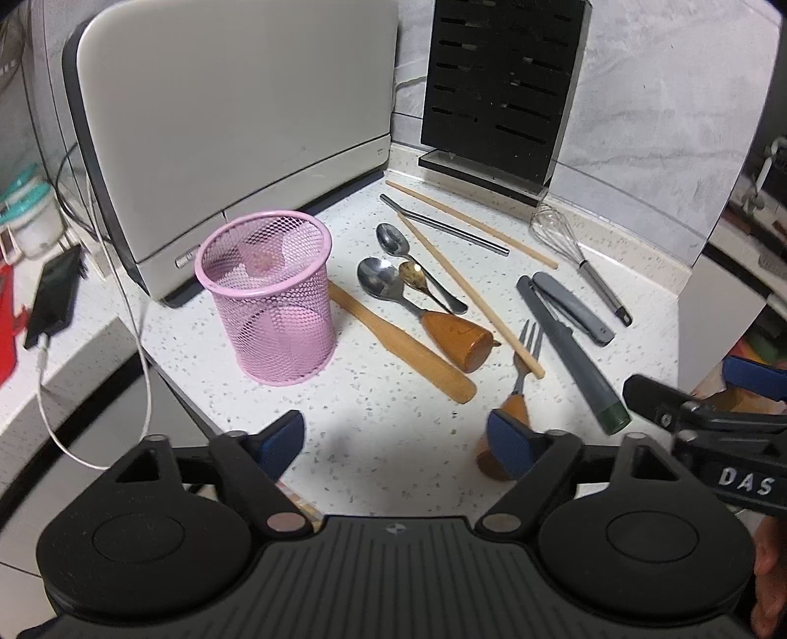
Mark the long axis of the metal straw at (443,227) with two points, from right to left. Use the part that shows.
(508,254) and (377,202)
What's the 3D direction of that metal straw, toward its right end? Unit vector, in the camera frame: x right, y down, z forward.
x=0.84, y=0.43, z=-0.33
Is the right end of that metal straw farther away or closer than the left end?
Closer
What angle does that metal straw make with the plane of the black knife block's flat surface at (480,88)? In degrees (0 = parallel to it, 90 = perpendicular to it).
1 degree
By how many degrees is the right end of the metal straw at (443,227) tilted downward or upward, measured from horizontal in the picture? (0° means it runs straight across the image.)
Down by 22 degrees
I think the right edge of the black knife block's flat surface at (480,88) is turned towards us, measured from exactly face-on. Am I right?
Yes
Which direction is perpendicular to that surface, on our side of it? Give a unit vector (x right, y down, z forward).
x=-0.55, y=0.58, z=-0.59
